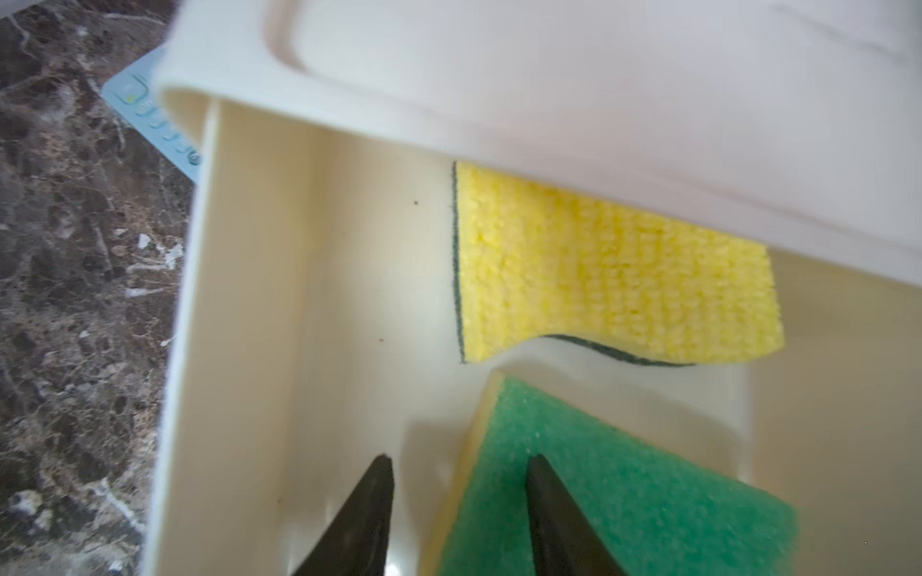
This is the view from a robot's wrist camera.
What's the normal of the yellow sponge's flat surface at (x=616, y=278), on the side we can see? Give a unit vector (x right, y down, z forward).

(0.18, -0.14, -0.97)

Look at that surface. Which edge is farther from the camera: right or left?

The right edge.

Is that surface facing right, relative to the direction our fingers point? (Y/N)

Y

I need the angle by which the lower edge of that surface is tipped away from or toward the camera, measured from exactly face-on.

11° toward the camera.

